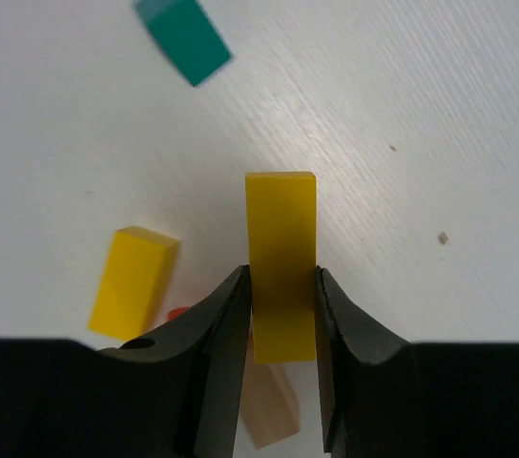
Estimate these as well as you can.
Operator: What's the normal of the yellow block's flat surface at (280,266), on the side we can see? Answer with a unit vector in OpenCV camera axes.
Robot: (-0.01, 0.28, -0.96)
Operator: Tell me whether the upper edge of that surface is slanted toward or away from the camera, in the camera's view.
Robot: Toward.
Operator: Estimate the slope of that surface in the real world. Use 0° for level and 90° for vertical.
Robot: 11 deg.
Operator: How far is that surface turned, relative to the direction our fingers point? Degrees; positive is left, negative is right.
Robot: -6
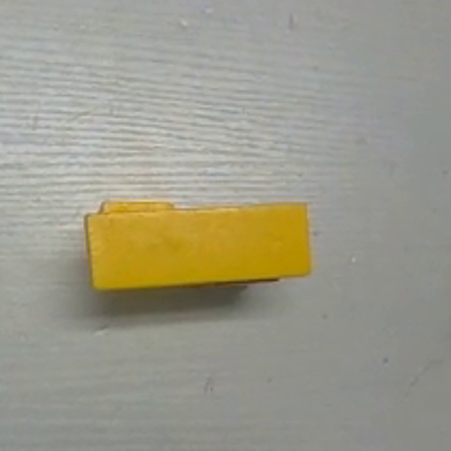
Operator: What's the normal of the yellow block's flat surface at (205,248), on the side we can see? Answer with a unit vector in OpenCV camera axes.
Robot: (0.21, -0.14, -0.97)
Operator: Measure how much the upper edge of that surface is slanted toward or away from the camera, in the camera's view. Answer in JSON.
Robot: {"direction": "away", "degrees": 7}
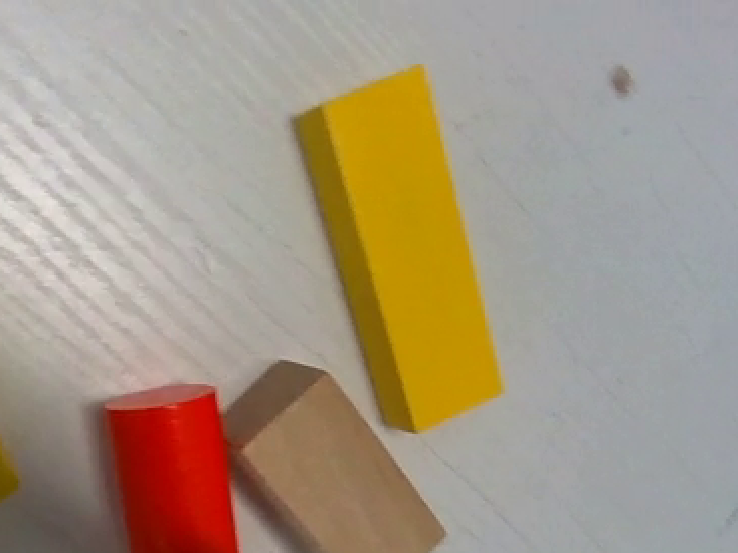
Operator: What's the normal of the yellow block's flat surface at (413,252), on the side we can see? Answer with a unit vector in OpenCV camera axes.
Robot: (0.49, 0.01, -0.87)
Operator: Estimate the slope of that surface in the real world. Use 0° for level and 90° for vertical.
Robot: 1 deg.
